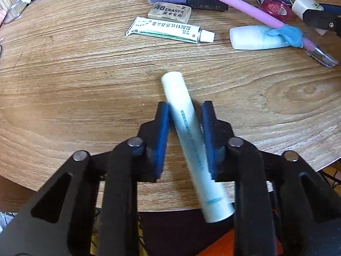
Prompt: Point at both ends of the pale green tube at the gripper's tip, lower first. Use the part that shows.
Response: 219,221 and 171,71

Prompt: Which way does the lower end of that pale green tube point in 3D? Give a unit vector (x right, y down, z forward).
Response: [0.24, 0.93, -0.26]

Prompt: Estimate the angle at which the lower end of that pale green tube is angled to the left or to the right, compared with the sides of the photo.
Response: 18 deg right

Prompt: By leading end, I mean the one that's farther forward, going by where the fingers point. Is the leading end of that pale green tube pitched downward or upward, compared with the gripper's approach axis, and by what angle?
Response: 39 deg up

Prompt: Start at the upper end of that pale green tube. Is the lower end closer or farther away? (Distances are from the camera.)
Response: closer

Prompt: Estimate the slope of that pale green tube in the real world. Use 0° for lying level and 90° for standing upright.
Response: 0 deg

